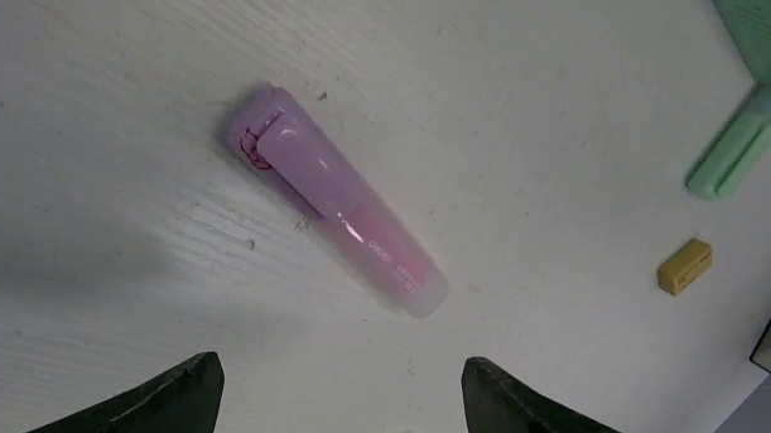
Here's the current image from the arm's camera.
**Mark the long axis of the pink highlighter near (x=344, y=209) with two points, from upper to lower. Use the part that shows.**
(x=245, y=103) and (x=436, y=307)

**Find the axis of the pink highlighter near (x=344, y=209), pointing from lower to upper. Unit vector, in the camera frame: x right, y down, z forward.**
(-0.48, -0.56, -0.68)

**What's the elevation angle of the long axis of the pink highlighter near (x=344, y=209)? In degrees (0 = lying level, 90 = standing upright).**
4 deg

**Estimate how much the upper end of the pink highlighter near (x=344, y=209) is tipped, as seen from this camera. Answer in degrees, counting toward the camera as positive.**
43

